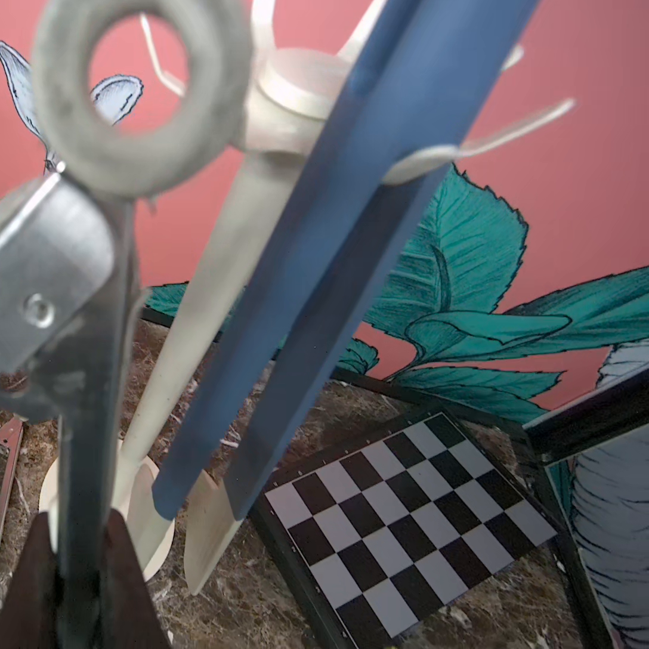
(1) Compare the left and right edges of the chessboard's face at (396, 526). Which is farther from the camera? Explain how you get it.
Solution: Normal (right, down, forward): [0.45, -0.62, -0.65]
Result: Right
